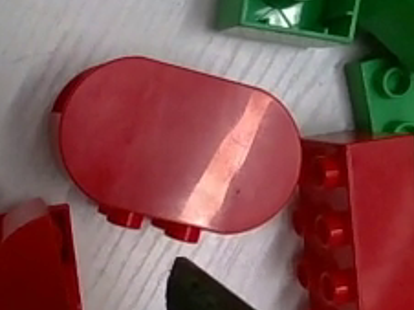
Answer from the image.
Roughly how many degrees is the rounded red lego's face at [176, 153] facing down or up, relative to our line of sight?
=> Down by 4°.
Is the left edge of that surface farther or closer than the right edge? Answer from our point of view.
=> Closer.
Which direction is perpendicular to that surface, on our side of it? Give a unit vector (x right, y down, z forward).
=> x=0.28, y=0.06, z=-0.96
